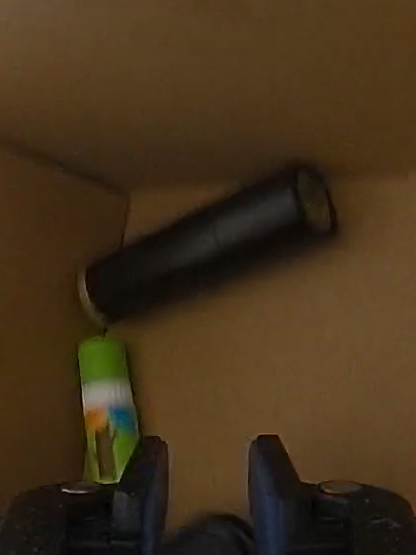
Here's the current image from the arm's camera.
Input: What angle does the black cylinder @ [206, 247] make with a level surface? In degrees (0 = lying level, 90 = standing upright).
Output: 1 degree
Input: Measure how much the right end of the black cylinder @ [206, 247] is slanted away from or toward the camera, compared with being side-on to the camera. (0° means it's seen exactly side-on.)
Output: 33 degrees toward
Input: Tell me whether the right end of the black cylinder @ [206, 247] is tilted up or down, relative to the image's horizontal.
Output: Up
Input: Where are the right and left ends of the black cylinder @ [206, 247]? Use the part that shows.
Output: [330, 191] and [83, 304]
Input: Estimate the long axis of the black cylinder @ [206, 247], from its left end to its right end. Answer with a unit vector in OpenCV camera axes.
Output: (0.78, -0.33, -0.53)
